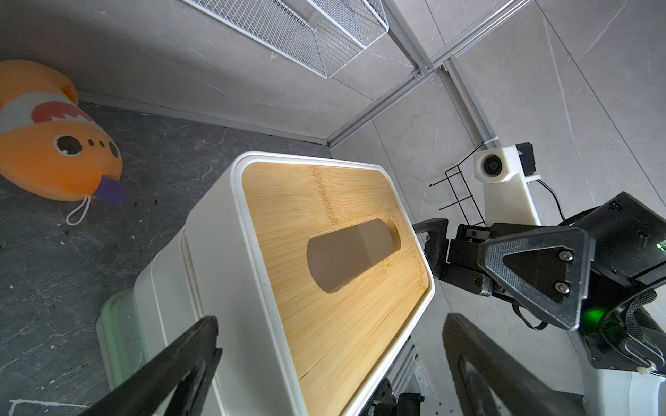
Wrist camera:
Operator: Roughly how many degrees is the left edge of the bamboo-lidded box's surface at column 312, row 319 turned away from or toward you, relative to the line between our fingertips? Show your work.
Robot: Normal (right, down, forward): x=0.71, y=-0.37, z=-0.60
Line between the fingertips: x=1.00, y=0.00, z=0.00
Result: toward by 45 degrees
